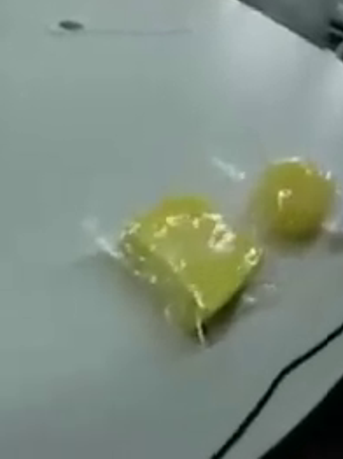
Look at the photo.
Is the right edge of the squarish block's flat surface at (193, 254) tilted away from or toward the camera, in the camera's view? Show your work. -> Normal (right, down, forward): x=0.33, y=-0.58, z=-0.74
Result: Away
